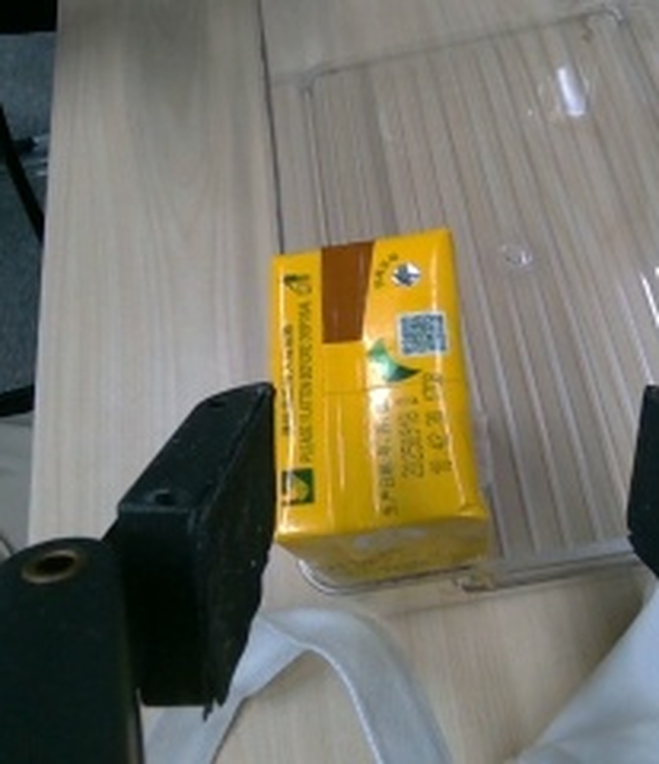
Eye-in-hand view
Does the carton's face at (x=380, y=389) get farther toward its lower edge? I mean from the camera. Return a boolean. false
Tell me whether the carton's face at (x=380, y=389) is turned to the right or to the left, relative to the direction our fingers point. left
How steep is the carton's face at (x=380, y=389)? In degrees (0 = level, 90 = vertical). 0°
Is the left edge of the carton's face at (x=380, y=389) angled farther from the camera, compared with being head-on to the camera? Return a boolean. true
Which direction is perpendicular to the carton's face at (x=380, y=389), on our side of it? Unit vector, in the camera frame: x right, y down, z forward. [-0.22, -0.40, -0.89]
